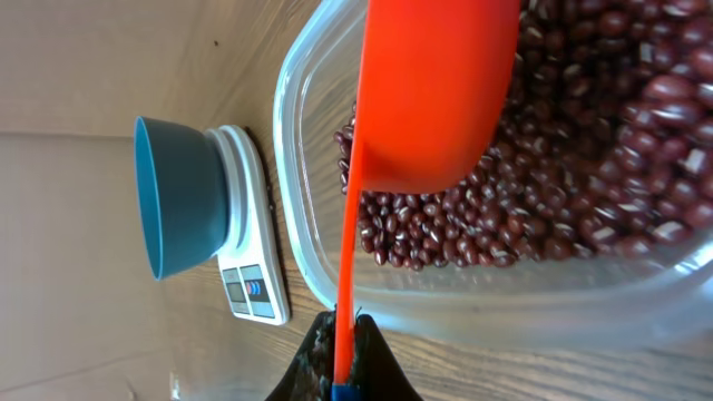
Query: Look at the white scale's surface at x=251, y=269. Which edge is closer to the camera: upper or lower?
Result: upper
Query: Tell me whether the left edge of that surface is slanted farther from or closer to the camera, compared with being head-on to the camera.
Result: farther
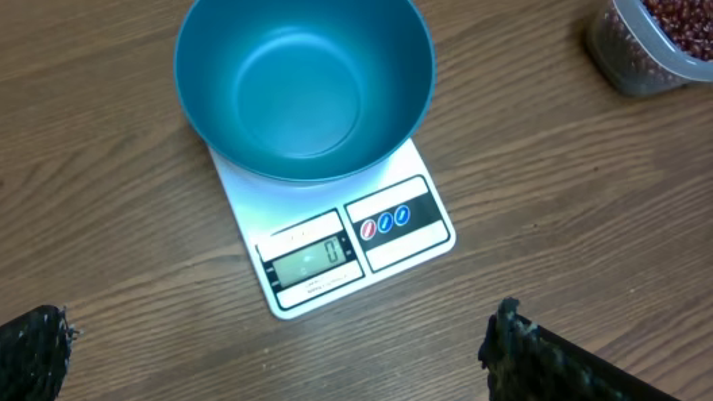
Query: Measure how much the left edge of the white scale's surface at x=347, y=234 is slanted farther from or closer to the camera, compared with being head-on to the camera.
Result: 11 degrees closer
